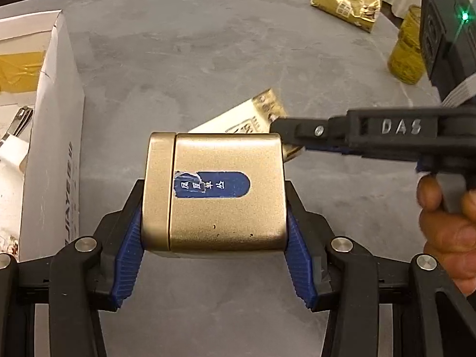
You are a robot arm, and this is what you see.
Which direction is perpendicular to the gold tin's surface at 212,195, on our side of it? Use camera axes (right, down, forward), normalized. (0.07, -0.28, -0.96)
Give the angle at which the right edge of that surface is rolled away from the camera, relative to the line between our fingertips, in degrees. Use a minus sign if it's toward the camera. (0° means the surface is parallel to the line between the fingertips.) -1
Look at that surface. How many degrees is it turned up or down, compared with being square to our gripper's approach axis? Up by 45°
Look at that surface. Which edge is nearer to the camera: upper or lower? Lower
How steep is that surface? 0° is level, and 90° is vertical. 13°
